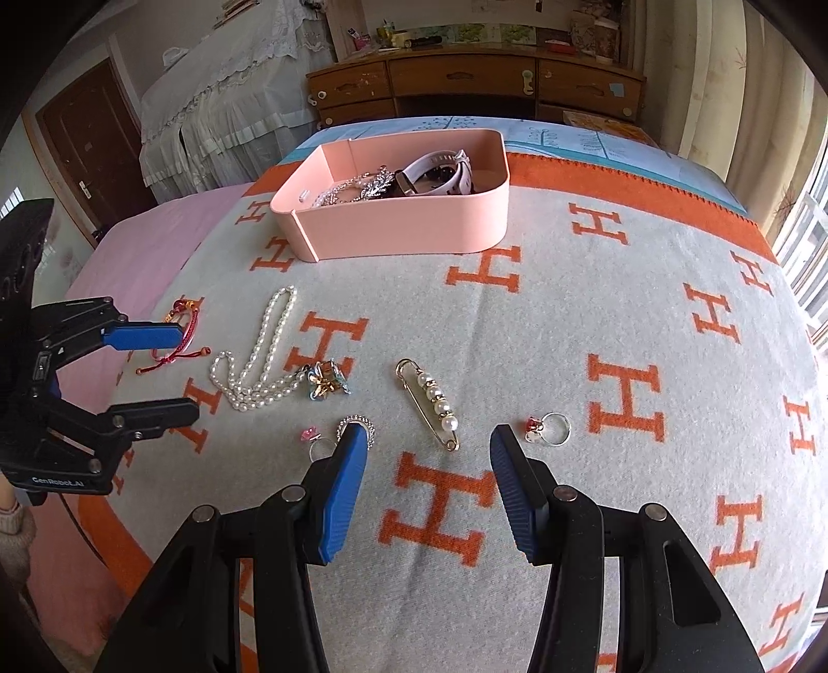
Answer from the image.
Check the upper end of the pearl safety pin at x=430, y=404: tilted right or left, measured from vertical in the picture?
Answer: left
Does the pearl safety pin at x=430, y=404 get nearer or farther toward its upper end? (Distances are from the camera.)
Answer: farther
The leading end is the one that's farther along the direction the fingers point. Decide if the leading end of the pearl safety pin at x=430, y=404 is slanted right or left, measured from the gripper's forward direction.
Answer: left
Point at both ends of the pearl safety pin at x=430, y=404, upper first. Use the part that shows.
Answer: x=402, y=358 and x=458, y=450
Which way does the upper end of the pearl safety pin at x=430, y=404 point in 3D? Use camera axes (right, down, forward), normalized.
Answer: [-0.45, -0.70, 0.55]
